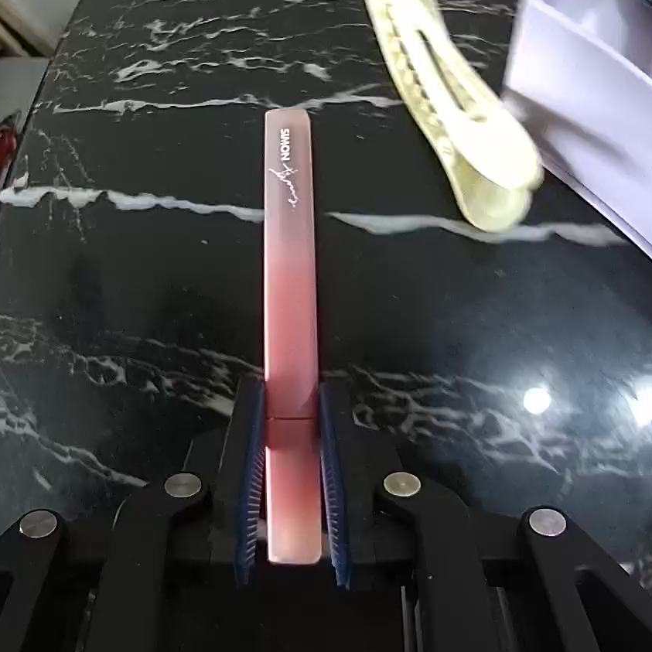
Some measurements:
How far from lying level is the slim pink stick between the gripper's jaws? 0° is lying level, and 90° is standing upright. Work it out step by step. Ends: upper (287,109); lower (294,564)
Axis, lower to upper (right, down, forward): [-0.03, -0.99, 0.11]
Up: [-0.18, -0.12, -0.98]
Result: 1 degree
